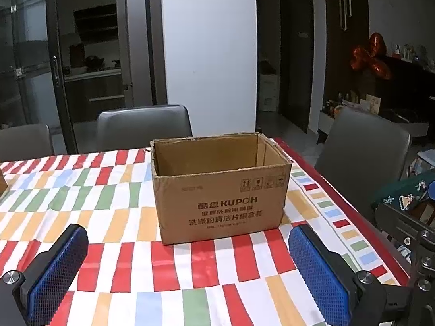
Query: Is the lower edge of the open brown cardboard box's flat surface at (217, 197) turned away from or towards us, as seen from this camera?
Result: away
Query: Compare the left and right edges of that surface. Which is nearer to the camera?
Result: the left edge
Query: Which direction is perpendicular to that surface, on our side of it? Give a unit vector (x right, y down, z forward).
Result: x=0.23, y=0.48, z=-0.84
